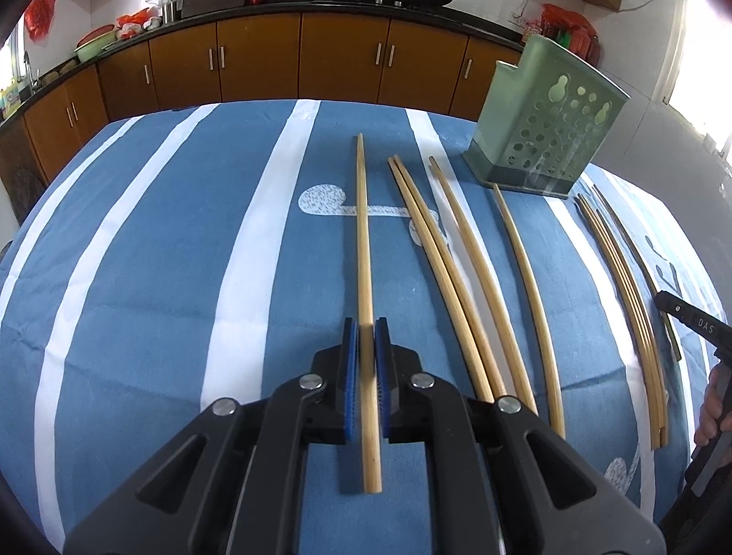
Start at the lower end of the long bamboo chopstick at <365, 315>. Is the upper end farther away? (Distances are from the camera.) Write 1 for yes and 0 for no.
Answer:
1
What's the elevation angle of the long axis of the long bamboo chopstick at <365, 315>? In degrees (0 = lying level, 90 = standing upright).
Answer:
1 degree.
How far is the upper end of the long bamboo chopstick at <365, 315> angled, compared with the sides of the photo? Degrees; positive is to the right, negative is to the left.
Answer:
-2
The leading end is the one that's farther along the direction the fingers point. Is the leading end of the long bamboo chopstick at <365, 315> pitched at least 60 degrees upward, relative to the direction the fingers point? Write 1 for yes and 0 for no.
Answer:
0
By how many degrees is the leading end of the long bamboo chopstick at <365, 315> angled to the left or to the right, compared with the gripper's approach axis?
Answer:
2 degrees to the left.
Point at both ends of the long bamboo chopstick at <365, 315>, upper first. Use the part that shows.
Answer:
<359, 133> and <372, 493>
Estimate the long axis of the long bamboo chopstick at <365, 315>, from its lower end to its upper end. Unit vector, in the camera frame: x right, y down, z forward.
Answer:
x=-0.03, y=-0.81, z=0.58
